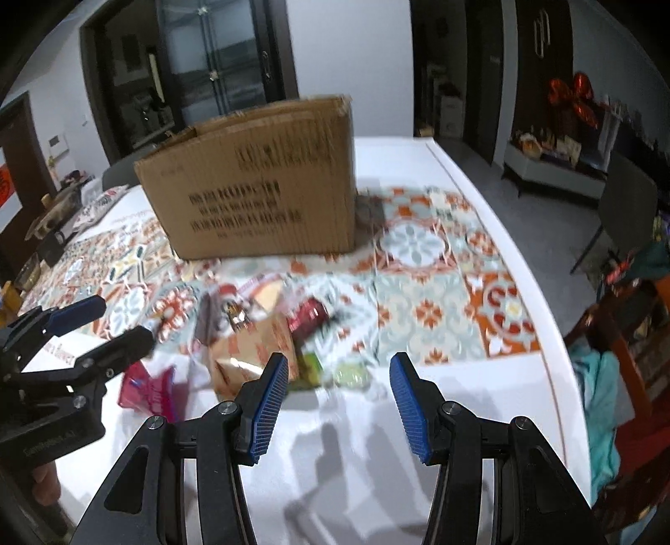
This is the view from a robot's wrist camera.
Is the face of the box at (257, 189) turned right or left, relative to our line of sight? Left.
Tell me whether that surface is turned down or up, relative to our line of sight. Down.
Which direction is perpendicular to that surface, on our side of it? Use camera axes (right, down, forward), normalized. x=-0.08, y=0.73, z=-0.68
